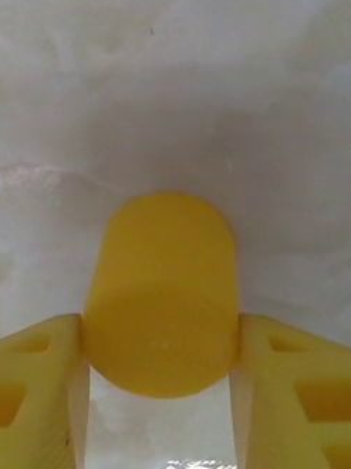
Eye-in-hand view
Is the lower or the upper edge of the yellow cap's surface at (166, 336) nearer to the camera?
Upper

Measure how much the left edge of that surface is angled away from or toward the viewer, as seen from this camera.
Away by 6°

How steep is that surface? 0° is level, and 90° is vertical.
9°

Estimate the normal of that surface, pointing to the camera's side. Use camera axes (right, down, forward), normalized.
(-0.07, 0.47, -0.88)

